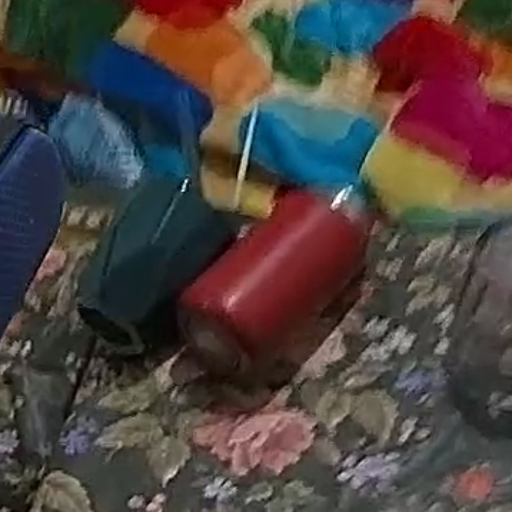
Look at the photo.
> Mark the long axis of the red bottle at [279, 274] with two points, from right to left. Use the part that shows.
[362, 191] and [196, 355]
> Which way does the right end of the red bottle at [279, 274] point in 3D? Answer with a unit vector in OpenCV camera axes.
x=0.61, y=-0.59, z=0.53
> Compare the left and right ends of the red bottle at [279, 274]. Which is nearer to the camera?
left
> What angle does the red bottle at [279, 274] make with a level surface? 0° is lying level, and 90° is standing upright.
1°
